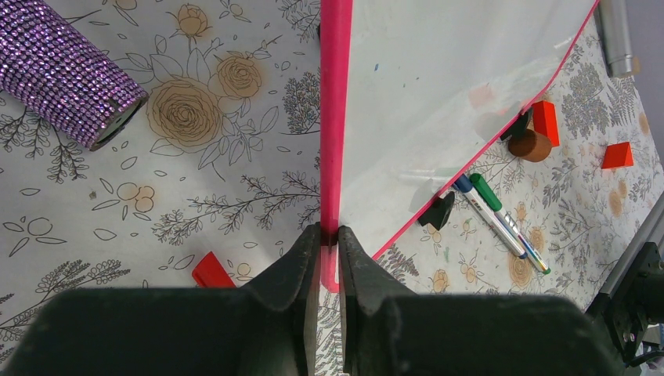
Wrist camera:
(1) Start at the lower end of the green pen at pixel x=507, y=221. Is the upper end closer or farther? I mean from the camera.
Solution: Closer.
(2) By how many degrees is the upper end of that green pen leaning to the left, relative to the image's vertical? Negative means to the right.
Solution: 37
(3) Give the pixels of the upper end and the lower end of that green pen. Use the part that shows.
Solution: x=471, y=174 and x=547, y=273
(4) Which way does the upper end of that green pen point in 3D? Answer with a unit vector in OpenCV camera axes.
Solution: x=-0.67, y=-0.67, z=-0.32
